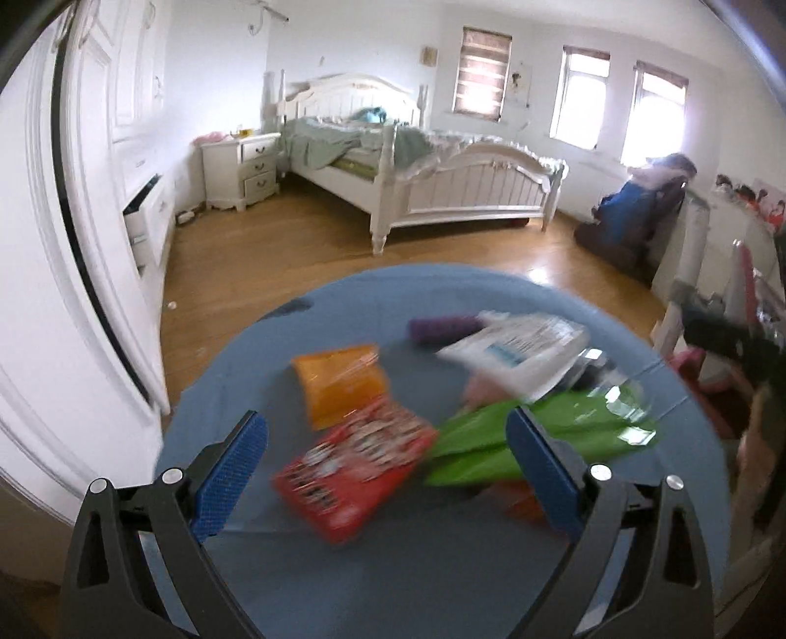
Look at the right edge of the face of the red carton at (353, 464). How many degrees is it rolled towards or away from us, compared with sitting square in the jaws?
away from us by 3°
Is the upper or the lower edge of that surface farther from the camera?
the upper edge
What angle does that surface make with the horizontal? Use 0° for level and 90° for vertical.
3°
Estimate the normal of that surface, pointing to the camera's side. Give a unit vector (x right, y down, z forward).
x=0.08, y=-0.80, z=-0.59
